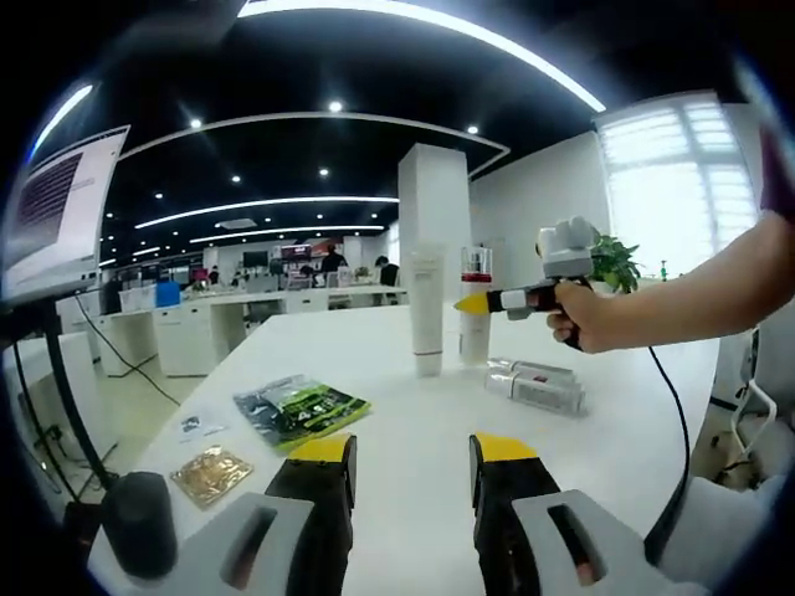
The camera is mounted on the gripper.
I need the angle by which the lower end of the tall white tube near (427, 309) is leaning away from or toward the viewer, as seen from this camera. 7° away
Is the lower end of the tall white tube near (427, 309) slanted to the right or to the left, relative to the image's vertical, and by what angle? 1° right
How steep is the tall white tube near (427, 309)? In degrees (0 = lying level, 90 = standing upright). 88°
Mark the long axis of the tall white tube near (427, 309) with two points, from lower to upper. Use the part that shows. (427, 375) and (426, 244)
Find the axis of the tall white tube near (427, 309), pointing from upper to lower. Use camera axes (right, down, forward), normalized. x=0.03, y=1.00, z=0.07
